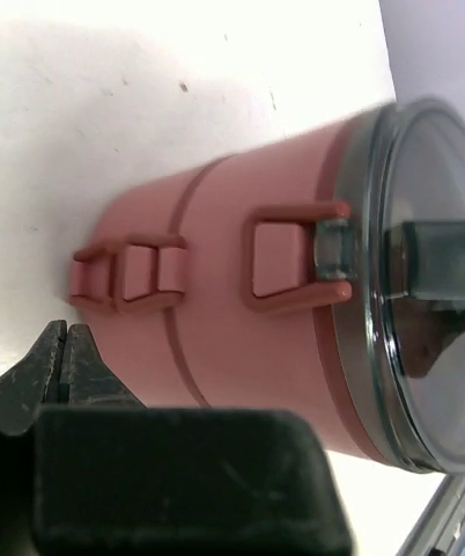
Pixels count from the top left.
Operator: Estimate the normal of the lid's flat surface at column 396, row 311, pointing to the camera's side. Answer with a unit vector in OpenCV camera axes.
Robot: x=0.79, y=-0.07, z=-0.61
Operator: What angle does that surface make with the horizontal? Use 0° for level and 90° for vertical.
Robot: 1°
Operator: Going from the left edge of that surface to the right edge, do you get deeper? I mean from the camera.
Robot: yes
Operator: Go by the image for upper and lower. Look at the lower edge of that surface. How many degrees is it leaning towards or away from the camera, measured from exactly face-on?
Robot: towards the camera by 5°
